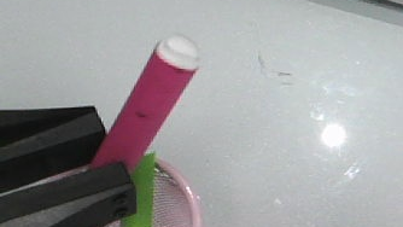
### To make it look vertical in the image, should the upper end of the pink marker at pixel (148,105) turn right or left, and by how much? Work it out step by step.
Ends: upper (188,39); lower (107,174)
Result: Turn it 31° left.

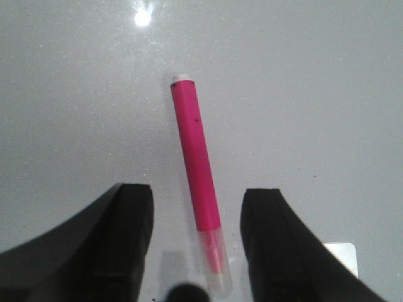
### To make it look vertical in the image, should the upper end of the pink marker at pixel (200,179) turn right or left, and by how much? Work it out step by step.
Ends: upper (179,75); lower (223,295)
Result: Turn it 11° right.

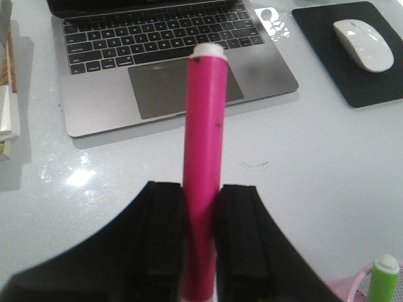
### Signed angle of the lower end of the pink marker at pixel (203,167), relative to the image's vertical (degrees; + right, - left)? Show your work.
Ends: lower (198,301); upper (208,43)
Result: -2

